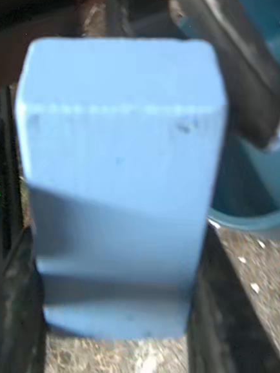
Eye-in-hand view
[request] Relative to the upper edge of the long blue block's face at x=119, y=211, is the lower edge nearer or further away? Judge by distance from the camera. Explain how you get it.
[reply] Normal (right, down, forward): (0.04, 0.79, -0.61)
Result: Further away.
